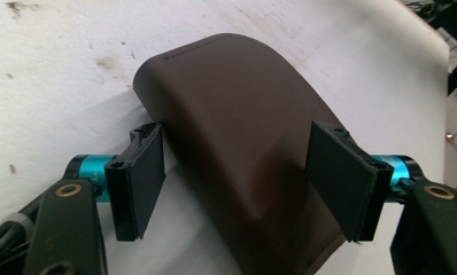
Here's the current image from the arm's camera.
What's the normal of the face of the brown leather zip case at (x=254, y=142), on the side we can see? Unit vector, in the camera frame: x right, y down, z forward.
x=0.46, y=-0.42, z=-0.78

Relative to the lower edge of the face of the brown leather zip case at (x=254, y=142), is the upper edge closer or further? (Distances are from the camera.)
further

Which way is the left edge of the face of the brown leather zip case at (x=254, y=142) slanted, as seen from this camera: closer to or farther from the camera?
closer to the camera

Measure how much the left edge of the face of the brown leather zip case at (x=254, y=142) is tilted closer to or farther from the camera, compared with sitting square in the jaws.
closer to the camera by 24°

